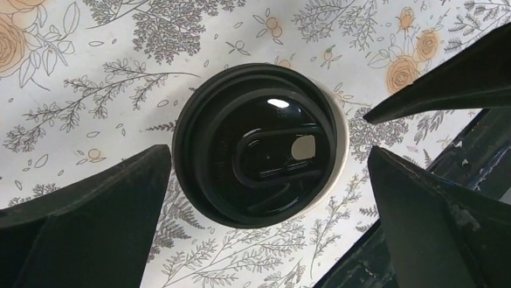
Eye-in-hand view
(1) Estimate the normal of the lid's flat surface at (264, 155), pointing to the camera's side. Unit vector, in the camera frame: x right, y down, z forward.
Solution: [0.28, 0.27, -0.92]
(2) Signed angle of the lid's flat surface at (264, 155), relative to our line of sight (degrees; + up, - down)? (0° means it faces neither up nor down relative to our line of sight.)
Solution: -18
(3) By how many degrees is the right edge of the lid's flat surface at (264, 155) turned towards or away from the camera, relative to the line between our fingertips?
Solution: 19 degrees away from the camera.
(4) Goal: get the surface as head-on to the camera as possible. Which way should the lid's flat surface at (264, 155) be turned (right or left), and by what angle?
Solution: Turn it 18 degrees left.
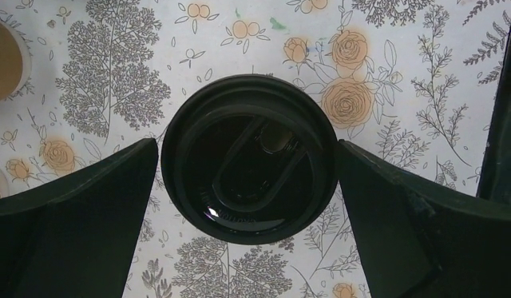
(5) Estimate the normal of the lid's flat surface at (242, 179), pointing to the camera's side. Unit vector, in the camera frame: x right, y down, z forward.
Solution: [0.01, 0.31, -0.95]
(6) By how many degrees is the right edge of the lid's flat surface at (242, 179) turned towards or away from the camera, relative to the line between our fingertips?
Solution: 0 degrees.
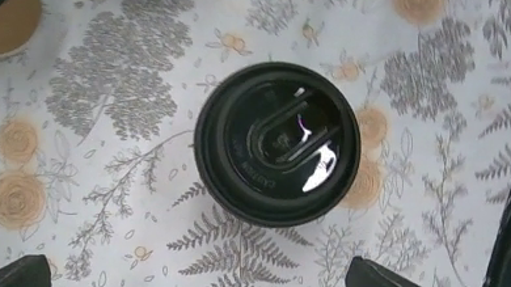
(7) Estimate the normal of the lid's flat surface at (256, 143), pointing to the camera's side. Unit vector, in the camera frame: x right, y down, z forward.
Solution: [0.21, -0.21, -0.96]
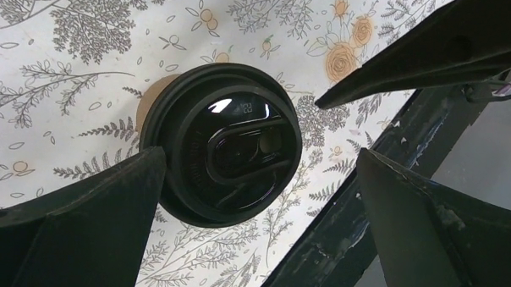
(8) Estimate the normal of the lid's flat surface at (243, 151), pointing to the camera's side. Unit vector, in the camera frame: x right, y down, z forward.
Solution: [0.46, 0.23, -0.86]
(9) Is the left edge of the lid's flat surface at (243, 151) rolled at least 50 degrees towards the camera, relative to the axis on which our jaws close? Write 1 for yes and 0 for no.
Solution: 0
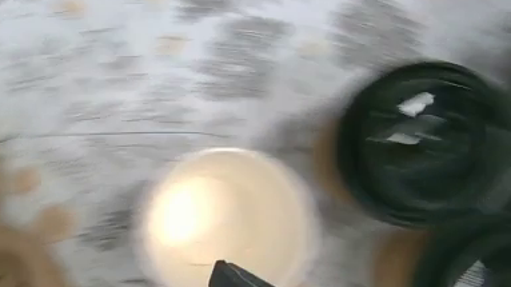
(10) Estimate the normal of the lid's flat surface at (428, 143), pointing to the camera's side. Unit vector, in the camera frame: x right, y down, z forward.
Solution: [0.20, -0.13, -0.97]
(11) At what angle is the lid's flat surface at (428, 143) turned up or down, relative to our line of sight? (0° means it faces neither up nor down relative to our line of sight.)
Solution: 8 degrees up.
